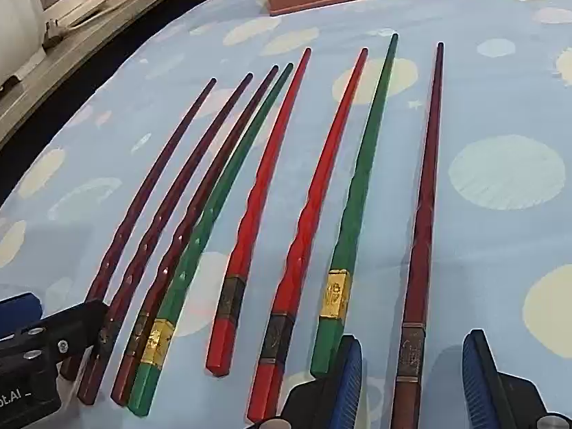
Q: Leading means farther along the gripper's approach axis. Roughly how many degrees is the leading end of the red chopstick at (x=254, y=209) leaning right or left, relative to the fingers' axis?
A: left by 3 deg
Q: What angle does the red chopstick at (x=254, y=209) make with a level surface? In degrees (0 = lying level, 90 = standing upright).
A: 0 deg
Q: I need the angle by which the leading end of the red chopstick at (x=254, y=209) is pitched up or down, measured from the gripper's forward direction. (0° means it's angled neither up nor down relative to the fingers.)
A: up by 36 deg
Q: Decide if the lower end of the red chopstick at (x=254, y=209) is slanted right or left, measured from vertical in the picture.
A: left
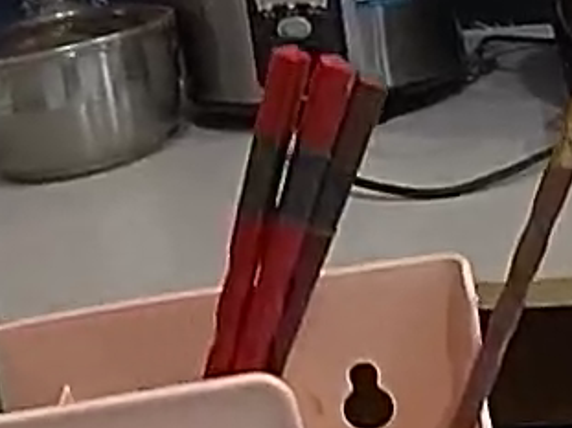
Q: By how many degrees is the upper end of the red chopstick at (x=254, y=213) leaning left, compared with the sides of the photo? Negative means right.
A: -13
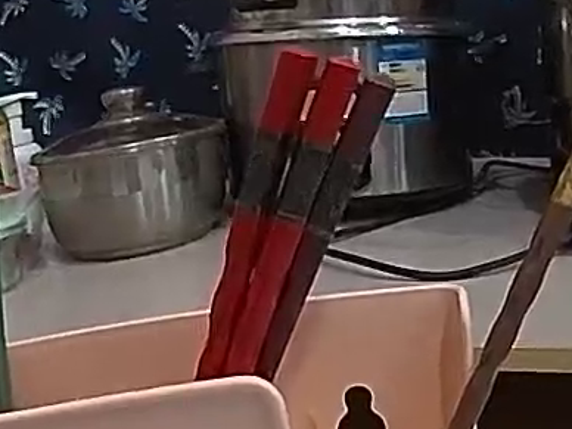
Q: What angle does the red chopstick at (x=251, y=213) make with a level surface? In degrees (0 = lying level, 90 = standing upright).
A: 67 deg
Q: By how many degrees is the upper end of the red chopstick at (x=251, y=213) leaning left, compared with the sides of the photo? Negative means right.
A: -16
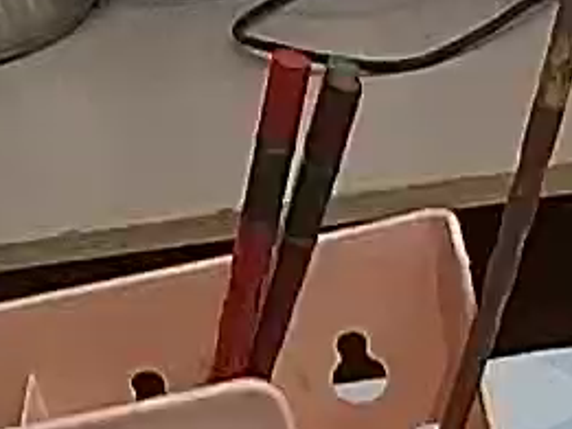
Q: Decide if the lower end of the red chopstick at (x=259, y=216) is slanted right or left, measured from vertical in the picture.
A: left
